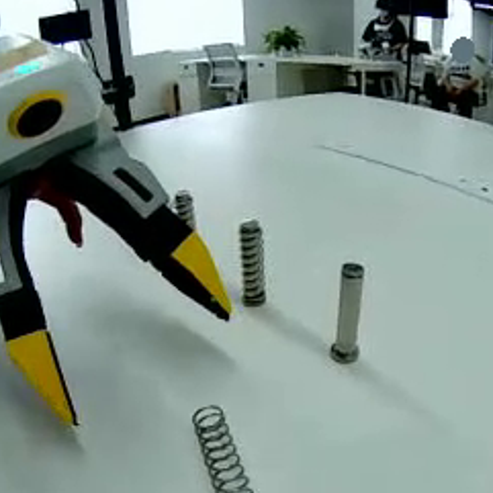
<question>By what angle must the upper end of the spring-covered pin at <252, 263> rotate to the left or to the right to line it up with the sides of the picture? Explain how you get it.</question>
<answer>Ends: upper <250, 220>; lower <254, 306>
Result: Turn it 3 degrees right.</answer>
